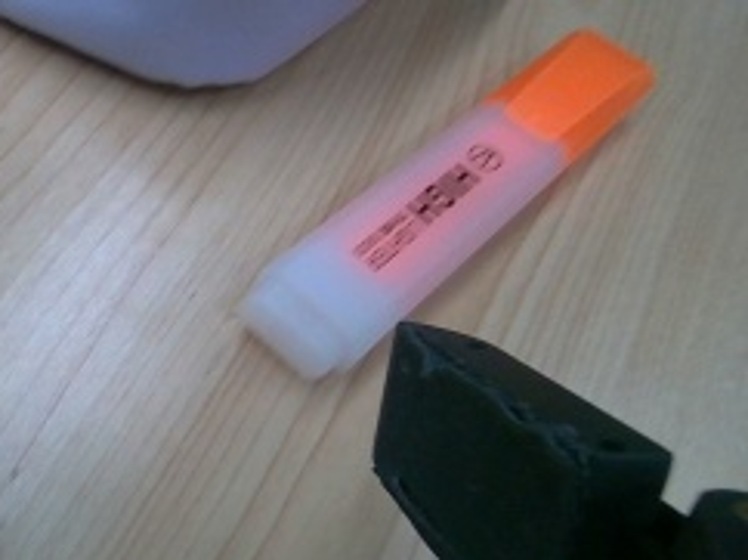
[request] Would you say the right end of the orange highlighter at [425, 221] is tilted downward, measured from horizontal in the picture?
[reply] no
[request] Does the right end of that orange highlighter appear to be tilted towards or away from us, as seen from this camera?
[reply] away
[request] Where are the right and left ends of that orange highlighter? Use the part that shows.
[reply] [631, 51] and [270, 350]
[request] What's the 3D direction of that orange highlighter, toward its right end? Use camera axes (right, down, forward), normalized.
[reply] [0.57, -0.51, 0.64]
